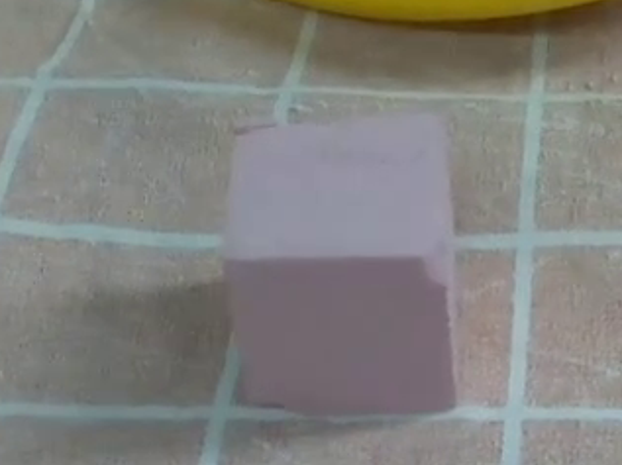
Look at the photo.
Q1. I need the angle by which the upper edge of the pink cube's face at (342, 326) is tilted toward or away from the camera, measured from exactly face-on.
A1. 45 deg toward.

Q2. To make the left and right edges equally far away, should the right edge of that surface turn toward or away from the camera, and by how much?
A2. Turn it 7 deg away from the camera.

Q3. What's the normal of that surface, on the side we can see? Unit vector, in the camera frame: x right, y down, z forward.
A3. (-0.10, 0.67, -0.74)

